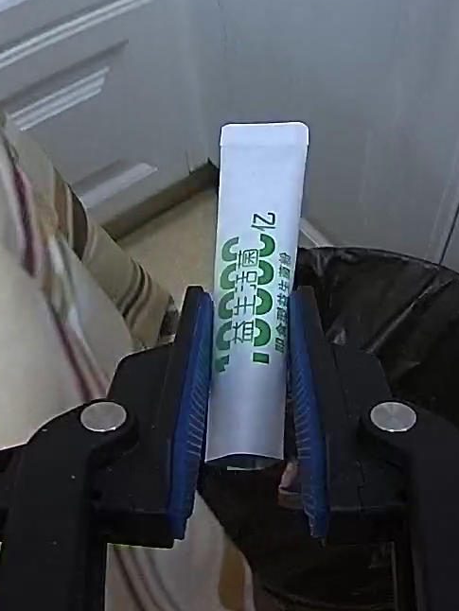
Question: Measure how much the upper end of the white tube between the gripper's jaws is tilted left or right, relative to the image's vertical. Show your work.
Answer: Ends: upper (270, 121); lower (240, 468)
Result: 5° right

